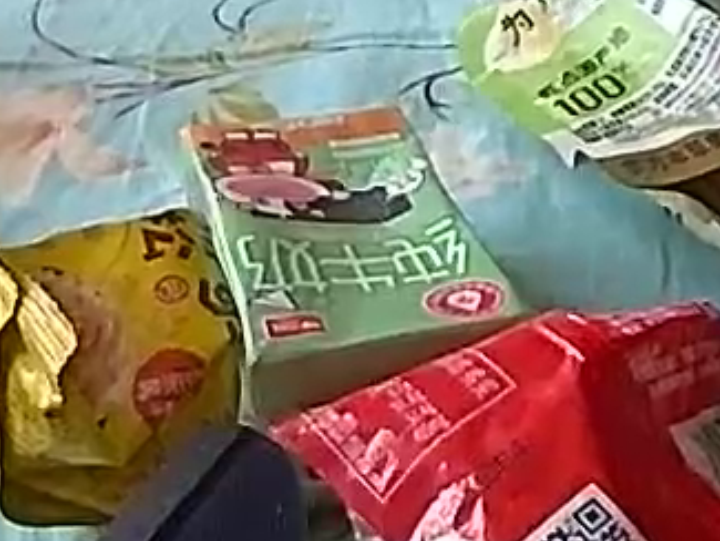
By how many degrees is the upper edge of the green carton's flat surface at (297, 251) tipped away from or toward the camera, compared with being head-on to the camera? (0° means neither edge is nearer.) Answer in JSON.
{"direction": "away", "degrees": 61}
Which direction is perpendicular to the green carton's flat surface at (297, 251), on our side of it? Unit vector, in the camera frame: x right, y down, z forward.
x=0.08, y=-0.87, z=-0.49
